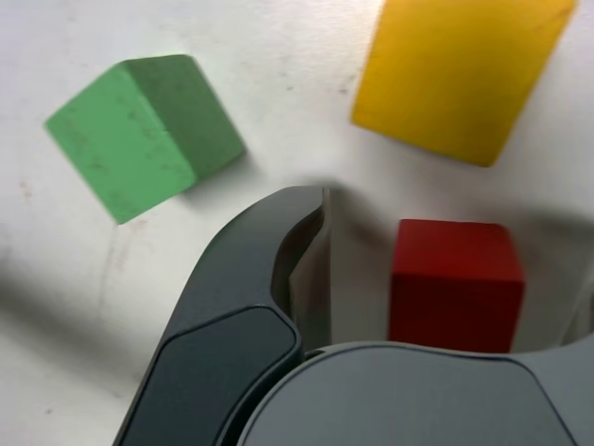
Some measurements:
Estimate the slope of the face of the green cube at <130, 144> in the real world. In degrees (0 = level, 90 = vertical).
2°.
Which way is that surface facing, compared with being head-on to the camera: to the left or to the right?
Left.
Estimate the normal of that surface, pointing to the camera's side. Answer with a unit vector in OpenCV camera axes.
(-0.28, 0.41, -0.87)
